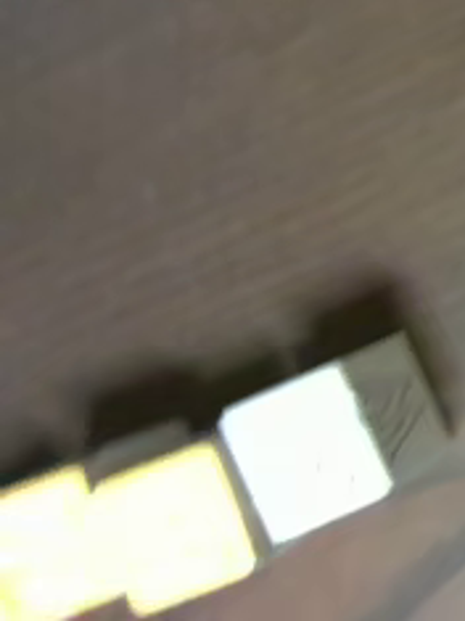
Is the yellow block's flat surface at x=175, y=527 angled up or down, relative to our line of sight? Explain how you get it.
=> Normal (right, down, forward): (-0.58, 0.18, -0.79)
Result: Down
